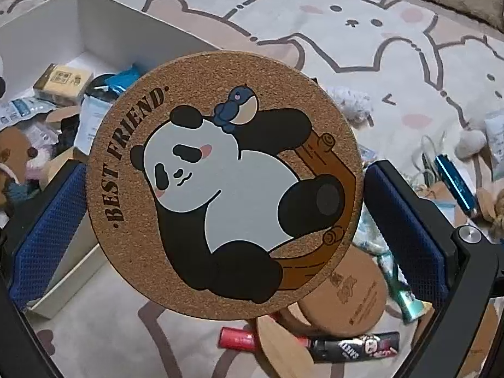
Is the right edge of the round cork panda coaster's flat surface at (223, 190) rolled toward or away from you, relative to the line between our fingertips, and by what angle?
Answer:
1 degree away
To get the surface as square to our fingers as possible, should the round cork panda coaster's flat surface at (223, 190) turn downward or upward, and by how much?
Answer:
Turn it 27 degrees down
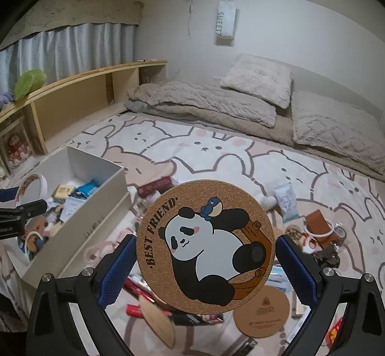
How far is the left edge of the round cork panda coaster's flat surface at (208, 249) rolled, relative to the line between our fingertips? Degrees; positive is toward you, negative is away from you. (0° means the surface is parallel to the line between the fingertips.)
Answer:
3
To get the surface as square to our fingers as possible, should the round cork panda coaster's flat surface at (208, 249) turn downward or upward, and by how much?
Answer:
Turn it 32 degrees down
